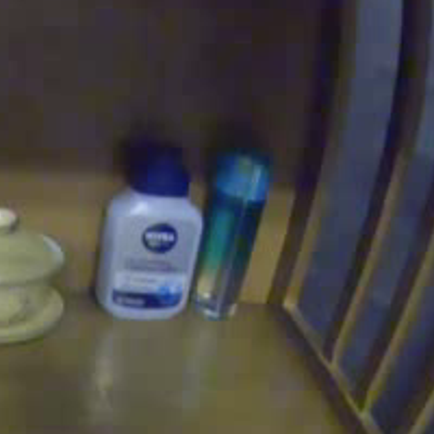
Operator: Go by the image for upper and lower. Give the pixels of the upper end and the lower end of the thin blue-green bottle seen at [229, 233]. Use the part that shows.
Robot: [247, 149] and [207, 318]
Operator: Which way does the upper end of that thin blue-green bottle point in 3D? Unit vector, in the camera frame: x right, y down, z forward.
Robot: (0.21, -0.89, -0.41)
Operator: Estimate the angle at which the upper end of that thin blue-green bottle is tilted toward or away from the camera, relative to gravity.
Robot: toward by 3°
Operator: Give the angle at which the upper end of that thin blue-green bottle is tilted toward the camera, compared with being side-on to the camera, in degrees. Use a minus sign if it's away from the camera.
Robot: 26
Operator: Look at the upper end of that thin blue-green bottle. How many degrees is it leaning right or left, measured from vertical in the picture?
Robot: right by 13°
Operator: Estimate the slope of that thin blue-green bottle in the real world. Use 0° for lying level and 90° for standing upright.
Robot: 86°
